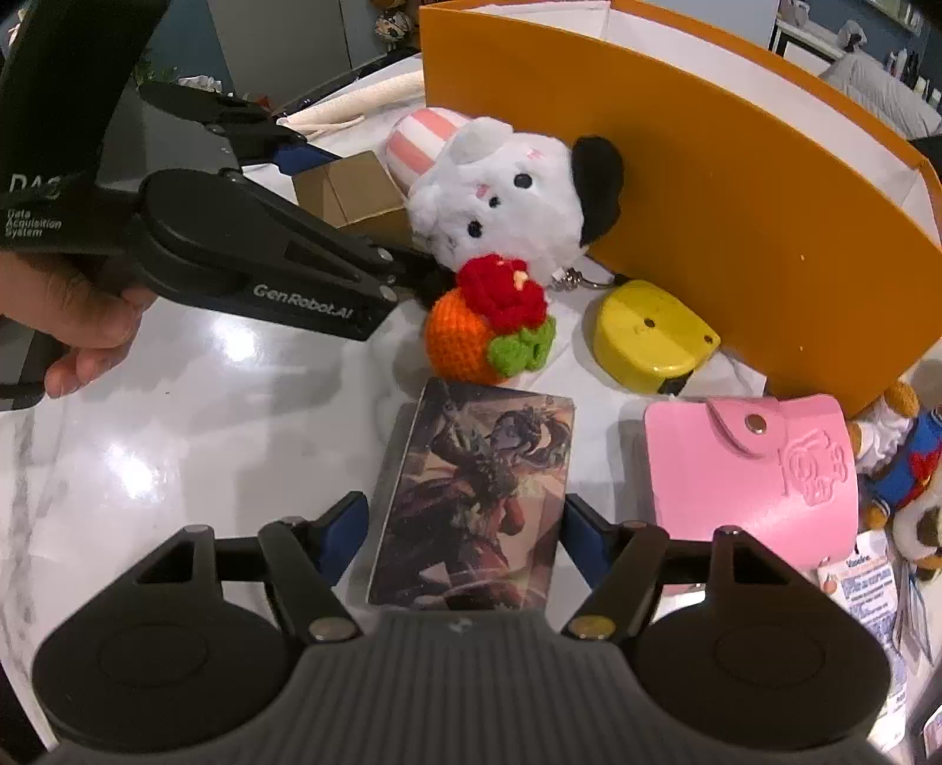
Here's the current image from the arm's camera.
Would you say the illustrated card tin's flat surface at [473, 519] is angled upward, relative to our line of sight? Yes.
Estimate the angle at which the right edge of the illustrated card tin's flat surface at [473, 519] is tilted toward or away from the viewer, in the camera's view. Toward by 2°.
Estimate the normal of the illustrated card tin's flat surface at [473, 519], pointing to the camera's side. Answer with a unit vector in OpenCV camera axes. x=-0.05, y=-0.54, z=-0.84
